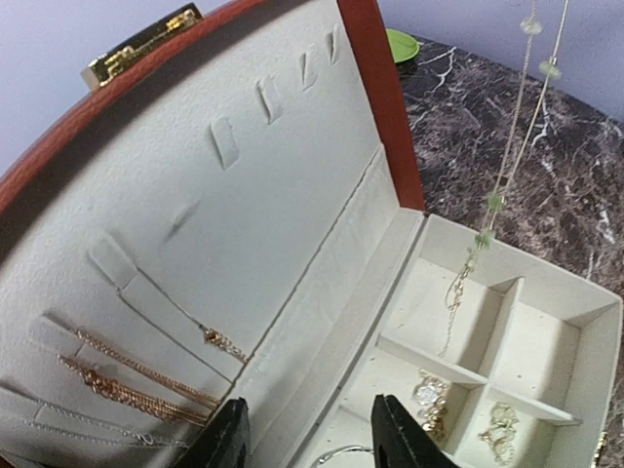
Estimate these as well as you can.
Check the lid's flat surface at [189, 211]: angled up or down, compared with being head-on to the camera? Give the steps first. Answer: Normal (right, down, forward): x=0.81, y=0.22, z=-0.54
Result: down
